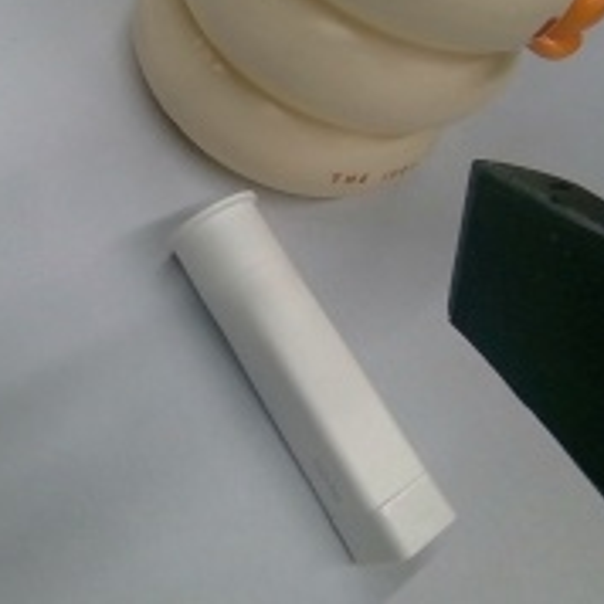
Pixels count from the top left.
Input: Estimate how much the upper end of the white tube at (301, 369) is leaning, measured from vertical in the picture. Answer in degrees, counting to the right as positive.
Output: -30
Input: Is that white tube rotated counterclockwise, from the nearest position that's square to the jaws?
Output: Yes
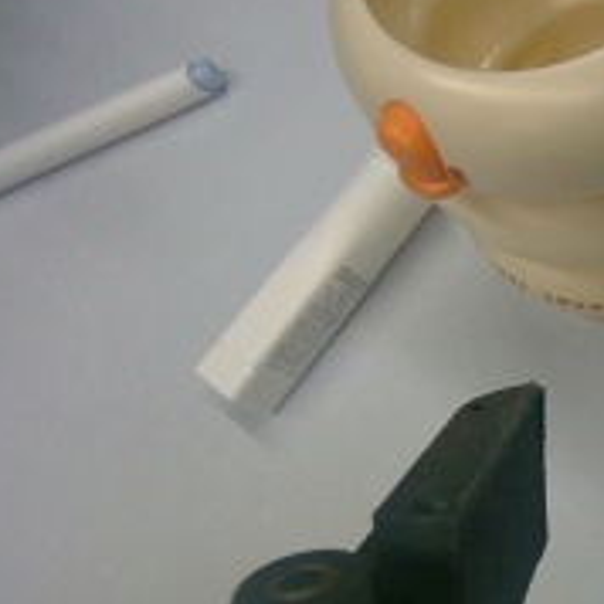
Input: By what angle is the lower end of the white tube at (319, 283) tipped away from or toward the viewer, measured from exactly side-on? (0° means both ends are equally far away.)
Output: 3° away from the viewer
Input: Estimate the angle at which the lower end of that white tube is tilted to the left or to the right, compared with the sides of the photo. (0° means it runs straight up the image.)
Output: 38° to the left
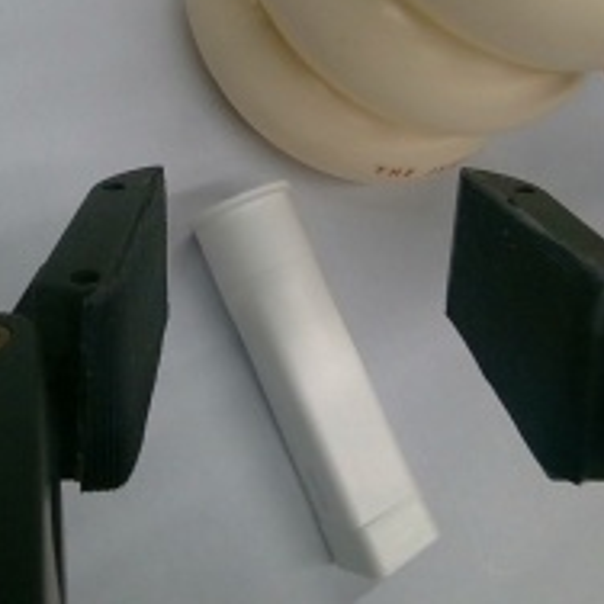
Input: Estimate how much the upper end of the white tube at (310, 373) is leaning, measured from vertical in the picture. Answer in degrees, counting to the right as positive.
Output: -23
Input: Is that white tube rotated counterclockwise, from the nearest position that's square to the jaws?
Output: Yes
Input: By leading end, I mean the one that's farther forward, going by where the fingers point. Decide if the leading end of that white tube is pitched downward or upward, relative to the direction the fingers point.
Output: Upward
